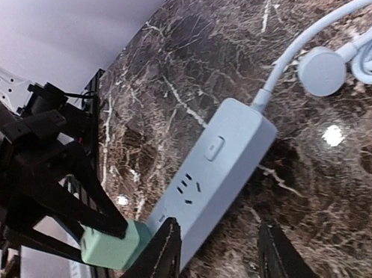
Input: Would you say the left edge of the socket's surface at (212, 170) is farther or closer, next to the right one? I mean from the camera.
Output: farther
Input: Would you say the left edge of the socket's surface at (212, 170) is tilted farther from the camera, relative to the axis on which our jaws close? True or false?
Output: true
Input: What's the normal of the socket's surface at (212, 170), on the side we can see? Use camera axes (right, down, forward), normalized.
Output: x=-0.70, y=-0.33, z=-0.64
